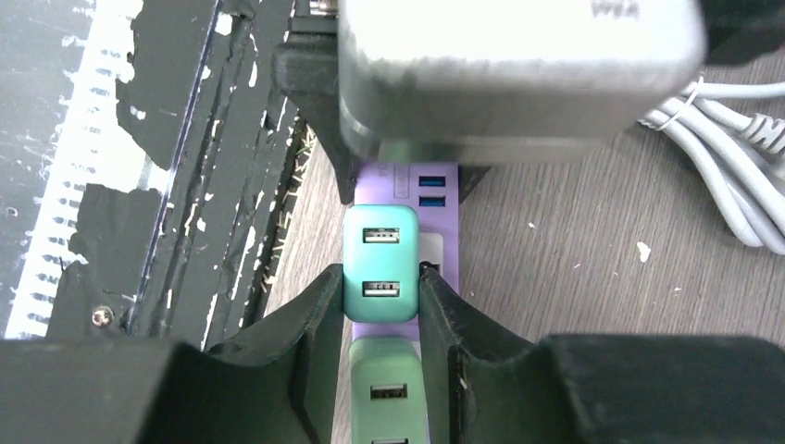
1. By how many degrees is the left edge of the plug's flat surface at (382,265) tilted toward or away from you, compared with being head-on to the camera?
away from me by 1°
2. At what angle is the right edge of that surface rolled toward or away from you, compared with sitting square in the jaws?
toward me by 1°
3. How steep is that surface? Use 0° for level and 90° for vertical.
6°
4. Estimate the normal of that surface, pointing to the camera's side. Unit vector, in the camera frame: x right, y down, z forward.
x=0.00, y=-0.13, z=-0.99
